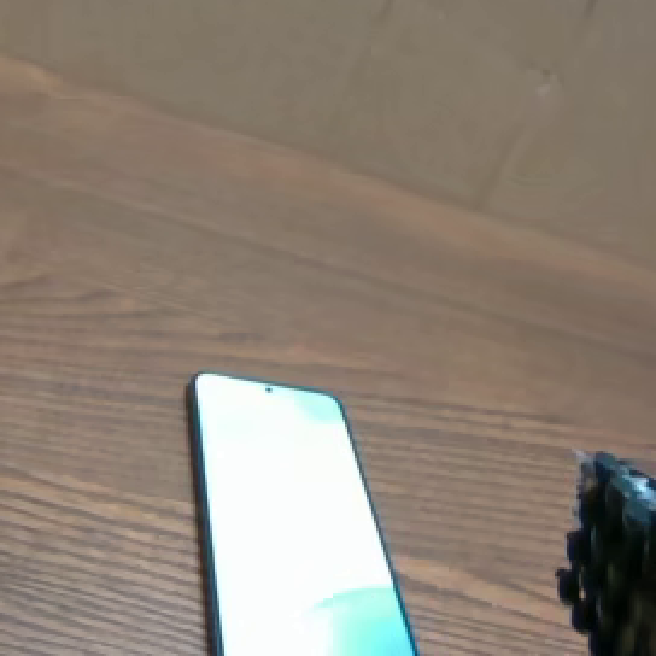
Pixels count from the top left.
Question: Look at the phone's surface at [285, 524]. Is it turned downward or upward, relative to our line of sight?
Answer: Up.

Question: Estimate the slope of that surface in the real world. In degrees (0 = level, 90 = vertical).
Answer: 1°.

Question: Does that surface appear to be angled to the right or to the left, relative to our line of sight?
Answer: Right.

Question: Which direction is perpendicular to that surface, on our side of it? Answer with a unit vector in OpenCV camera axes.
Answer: (0.38, -0.74, -0.56)

